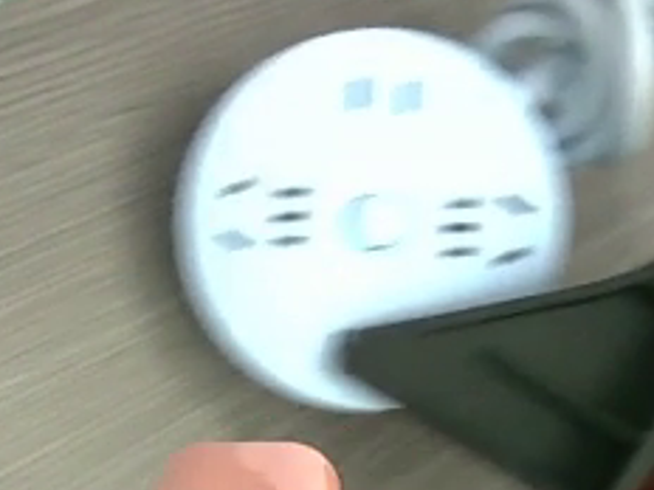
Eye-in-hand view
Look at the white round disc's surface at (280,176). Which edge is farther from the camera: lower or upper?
Upper

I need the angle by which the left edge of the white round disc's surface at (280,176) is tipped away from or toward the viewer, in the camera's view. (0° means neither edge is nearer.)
8 degrees toward

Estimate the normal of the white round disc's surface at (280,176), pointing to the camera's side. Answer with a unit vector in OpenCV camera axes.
[0.18, -0.08, -0.98]

